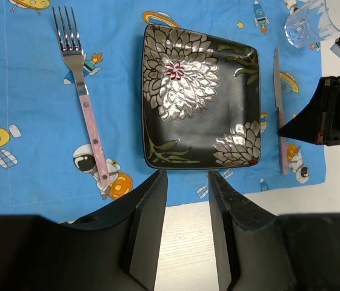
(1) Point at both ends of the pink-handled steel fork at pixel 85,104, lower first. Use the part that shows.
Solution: 107,185 and 60,6
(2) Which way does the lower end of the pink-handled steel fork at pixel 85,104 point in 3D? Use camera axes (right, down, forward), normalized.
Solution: (0.24, 0.97, 0.04)
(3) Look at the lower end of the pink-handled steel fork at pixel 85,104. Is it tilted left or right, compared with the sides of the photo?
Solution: right
